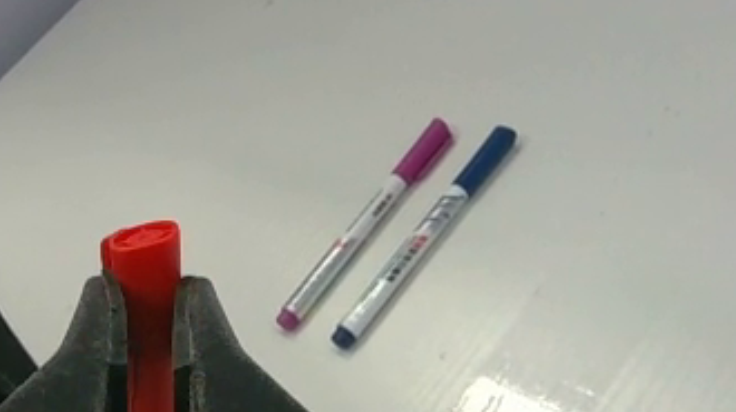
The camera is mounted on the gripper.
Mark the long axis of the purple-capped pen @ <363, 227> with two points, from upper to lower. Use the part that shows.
<447, 124> and <280, 327>

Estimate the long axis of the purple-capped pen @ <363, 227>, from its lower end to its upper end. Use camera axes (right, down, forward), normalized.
x=0.59, y=-0.73, z=0.35

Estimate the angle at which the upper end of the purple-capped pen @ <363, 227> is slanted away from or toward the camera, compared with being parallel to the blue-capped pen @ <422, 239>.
0 degrees.

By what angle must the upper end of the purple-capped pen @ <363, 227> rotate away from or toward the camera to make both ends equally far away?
Turn it toward the camera by 20 degrees.

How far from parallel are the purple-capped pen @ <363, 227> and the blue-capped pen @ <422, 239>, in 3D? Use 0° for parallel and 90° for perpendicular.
0 degrees.

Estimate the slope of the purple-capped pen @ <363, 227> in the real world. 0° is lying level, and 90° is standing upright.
1 degree.

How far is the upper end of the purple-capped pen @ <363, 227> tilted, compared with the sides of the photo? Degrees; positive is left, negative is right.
-40

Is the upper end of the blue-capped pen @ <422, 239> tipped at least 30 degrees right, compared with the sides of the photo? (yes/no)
Yes.

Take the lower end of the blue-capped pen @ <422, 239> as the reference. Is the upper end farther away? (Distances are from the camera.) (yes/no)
Yes.

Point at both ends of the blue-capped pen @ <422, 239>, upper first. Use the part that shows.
<509, 128> and <338, 346>

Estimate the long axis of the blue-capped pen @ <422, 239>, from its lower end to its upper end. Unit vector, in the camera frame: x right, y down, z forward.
x=0.58, y=-0.73, z=0.36

